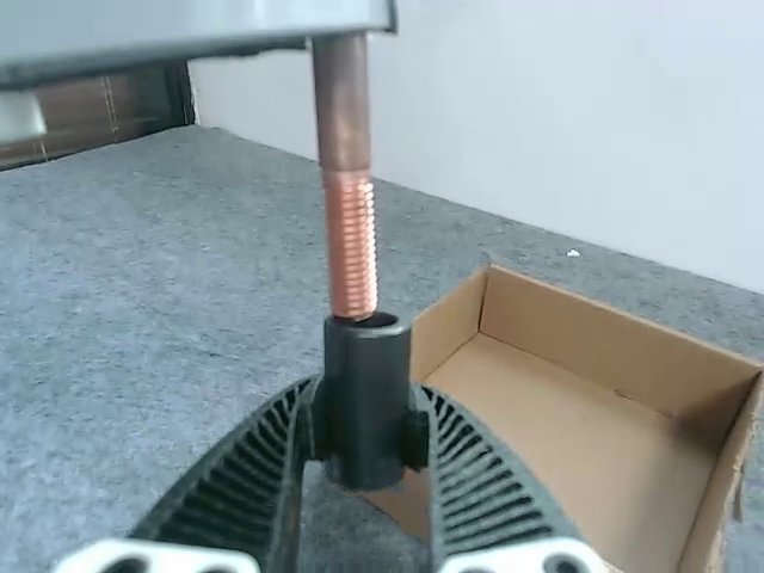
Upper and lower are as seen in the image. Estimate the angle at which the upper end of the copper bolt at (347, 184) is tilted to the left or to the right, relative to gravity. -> left by 2°
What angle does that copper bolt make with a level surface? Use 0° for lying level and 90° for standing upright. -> 75°
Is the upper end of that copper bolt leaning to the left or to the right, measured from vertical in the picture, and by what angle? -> left by 4°
